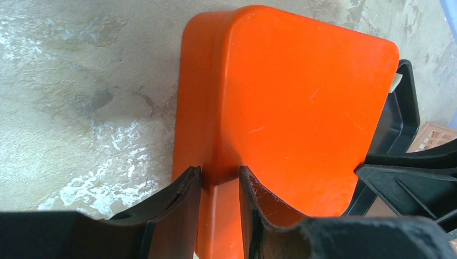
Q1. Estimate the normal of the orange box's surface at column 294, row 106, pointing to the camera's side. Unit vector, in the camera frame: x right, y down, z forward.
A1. (0.50, 0.33, -0.80)

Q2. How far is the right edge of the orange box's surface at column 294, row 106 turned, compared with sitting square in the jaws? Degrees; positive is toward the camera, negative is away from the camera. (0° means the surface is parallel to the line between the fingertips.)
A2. -31

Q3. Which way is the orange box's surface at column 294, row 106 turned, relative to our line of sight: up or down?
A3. Down

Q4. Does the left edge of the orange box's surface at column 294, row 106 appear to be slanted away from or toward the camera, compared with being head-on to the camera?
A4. Toward

